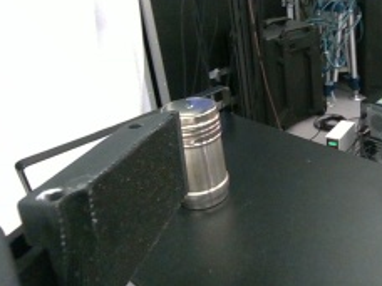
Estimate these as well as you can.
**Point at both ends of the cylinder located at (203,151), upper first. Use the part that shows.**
(194,97) and (212,207)

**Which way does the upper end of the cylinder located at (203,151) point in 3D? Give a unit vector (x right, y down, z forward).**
[-0.16, -0.89, -0.43]

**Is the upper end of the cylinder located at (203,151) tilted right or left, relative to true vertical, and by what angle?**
1 deg right

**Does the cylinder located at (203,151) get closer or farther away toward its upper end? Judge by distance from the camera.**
closer

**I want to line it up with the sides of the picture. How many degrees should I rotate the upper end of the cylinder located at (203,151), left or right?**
turn it 9 deg right

